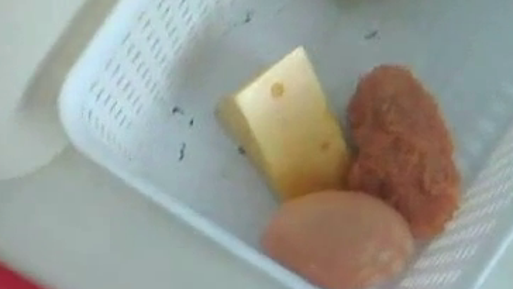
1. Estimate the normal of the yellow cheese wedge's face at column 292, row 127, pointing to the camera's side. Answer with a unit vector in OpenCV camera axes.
x=0.34, y=0.17, z=-0.93
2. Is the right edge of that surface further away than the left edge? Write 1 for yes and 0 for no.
1
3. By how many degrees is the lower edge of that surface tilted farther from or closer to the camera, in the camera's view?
farther by 10°
